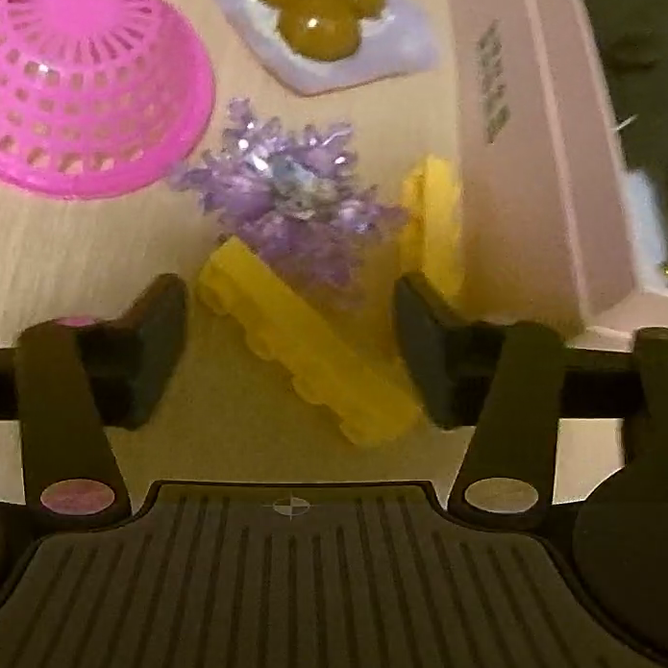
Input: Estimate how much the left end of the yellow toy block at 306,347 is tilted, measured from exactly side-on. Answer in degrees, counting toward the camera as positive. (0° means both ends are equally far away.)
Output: 0
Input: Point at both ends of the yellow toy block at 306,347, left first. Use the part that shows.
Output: 209,257 and 405,433
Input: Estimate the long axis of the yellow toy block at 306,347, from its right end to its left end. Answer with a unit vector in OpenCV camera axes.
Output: x=-0.74, y=-0.67, z=-0.02
